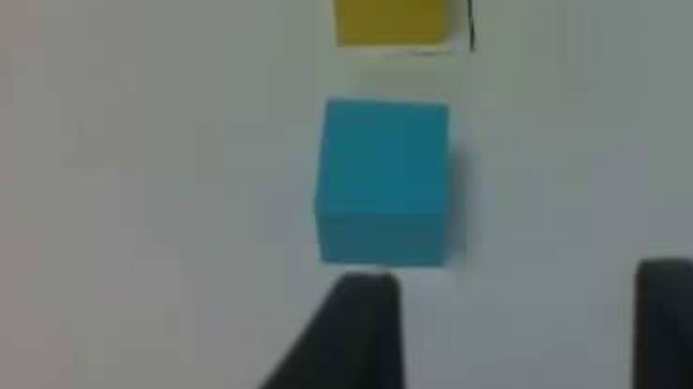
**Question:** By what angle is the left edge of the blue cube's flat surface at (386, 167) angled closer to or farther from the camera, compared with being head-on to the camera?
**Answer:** 0 degrees

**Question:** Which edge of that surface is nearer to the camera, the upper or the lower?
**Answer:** Lower

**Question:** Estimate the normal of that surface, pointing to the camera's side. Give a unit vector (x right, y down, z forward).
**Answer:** [-0.04, -0.44, -0.90]

